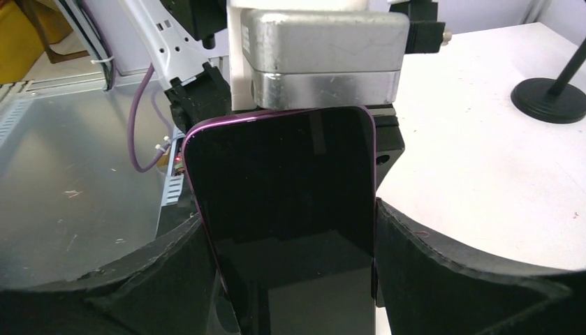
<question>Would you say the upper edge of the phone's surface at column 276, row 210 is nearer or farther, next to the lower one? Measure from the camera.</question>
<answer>Nearer.</answer>
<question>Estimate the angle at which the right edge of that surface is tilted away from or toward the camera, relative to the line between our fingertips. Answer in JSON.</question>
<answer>{"direction": "away", "degrees": 8}</answer>
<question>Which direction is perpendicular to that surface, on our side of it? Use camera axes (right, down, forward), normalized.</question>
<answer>x=0.13, y=0.39, z=-0.91</answer>
